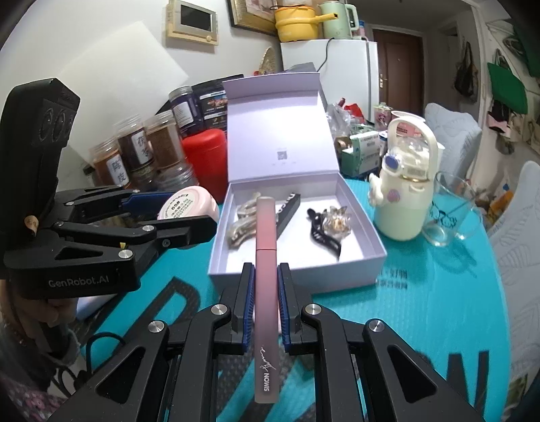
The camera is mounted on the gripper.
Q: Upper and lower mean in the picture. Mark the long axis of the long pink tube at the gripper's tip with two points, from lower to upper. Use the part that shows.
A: (267, 405) and (266, 196)
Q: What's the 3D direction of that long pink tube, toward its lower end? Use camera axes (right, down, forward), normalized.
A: [0.02, 0.80, -0.60]
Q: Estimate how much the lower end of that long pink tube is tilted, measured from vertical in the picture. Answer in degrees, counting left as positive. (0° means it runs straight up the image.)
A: 0
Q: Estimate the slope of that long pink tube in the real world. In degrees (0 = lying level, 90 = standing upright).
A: 16°
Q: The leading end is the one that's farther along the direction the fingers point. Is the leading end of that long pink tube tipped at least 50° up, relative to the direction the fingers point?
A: No
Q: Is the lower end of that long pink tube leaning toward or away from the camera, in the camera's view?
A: Toward
